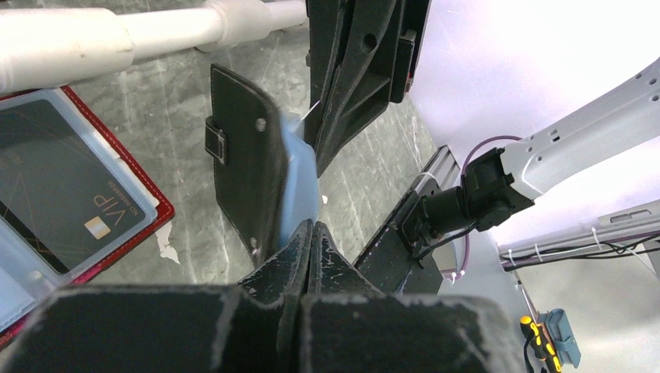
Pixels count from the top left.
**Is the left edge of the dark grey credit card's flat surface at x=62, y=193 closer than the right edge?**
Yep.

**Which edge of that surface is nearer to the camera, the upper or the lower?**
Lower.

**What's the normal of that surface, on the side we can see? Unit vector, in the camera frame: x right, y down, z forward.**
(0.74, -0.33, -0.59)

